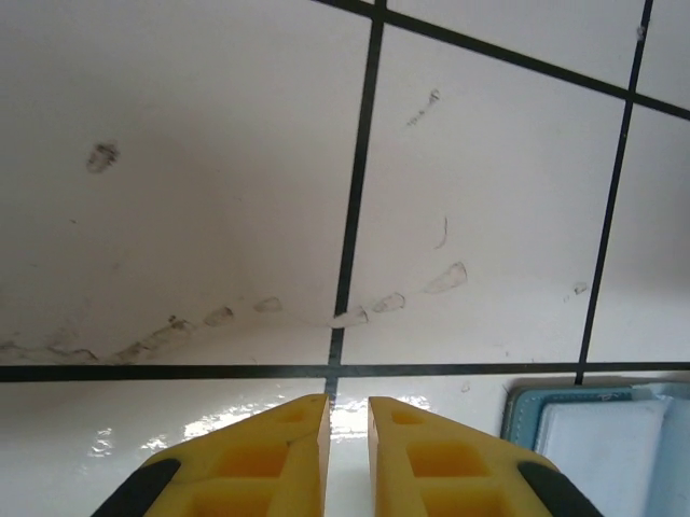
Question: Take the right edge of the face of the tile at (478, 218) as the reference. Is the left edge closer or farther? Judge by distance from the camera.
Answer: Closer.

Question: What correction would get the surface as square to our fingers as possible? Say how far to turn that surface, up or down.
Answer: Turn it 18° down.

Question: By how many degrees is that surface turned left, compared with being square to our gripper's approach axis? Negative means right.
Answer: -22

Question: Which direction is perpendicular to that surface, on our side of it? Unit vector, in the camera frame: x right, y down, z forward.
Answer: (0.35, 0.13, -0.93)

